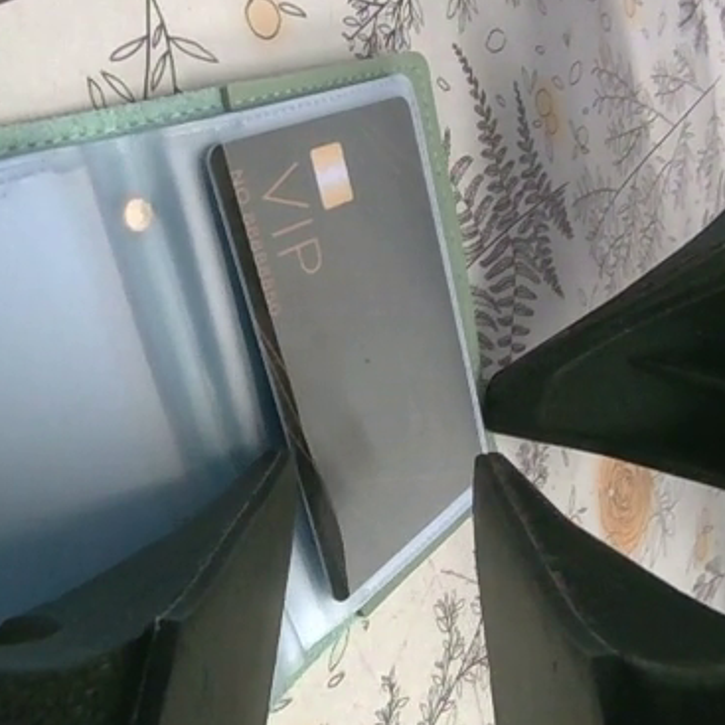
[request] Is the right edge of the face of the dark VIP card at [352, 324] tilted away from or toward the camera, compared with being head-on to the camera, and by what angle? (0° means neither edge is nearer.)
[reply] 48 deg away
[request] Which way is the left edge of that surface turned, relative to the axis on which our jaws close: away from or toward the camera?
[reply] toward
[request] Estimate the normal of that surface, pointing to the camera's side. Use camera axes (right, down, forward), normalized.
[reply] (0.75, 0.02, -0.66)
